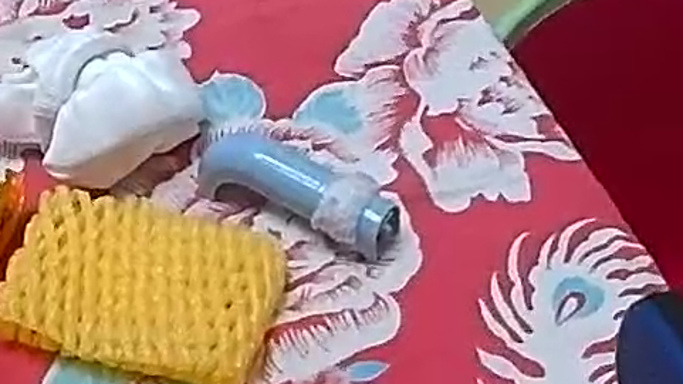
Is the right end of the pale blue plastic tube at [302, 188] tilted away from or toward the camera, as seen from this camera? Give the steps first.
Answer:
Ends: right [400, 236]; left [204, 139]
Axis, left to right (right, down, forward): [0.83, 0.41, -0.38]
Result: toward the camera
